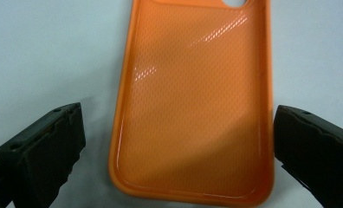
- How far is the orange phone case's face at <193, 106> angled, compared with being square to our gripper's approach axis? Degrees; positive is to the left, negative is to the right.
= 1
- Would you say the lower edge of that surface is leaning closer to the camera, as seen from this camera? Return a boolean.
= true
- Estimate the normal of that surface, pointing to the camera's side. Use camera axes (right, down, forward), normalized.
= (0.05, -0.22, -0.97)
